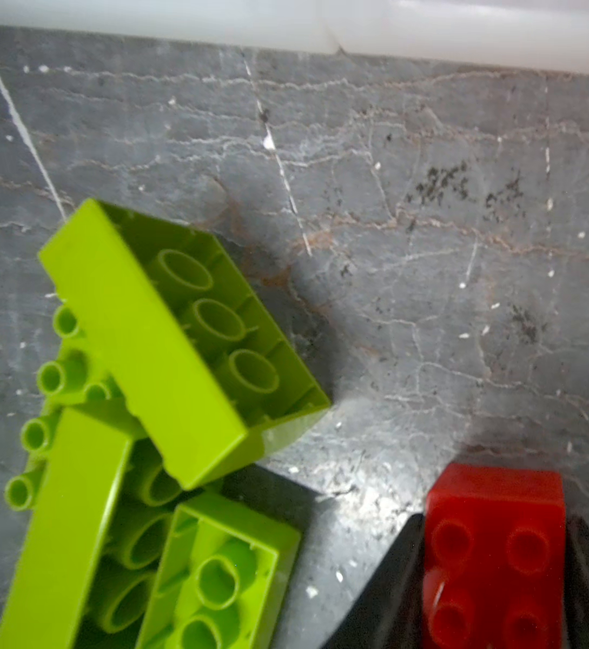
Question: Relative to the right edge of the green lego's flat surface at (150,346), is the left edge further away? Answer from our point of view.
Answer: yes

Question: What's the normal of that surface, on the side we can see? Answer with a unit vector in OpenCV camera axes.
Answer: (-0.60, -0.03, -0.80)

